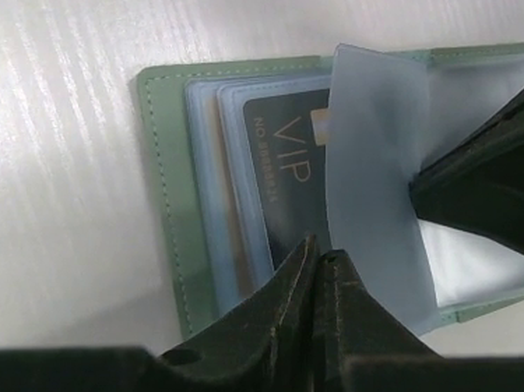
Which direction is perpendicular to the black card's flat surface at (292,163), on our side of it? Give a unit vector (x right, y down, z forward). (0.26, 0.02, -0.96)
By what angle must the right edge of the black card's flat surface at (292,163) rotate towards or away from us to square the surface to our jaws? Turn it 24 degrees towards us.
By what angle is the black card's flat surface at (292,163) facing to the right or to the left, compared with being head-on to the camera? 19 degrees right.
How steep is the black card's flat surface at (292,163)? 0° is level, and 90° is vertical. 4 degrees.
